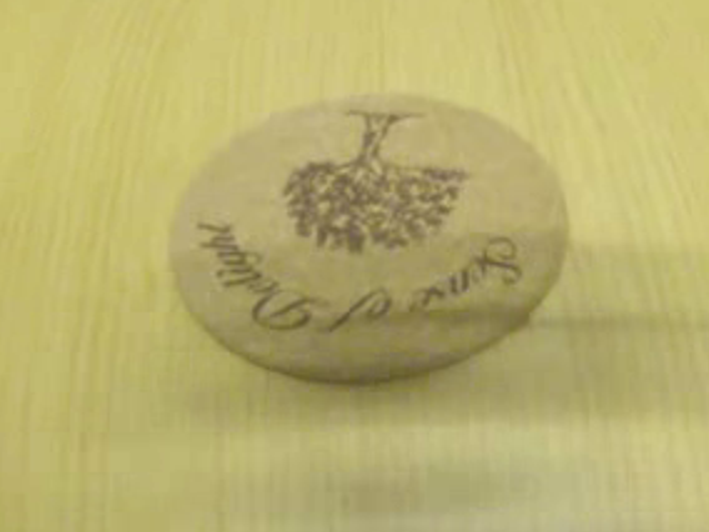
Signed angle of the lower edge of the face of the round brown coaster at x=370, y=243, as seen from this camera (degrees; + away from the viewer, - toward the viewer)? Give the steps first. Normal (right, down, forward): (-0.11, -0.57, -0.81)
Result: -37
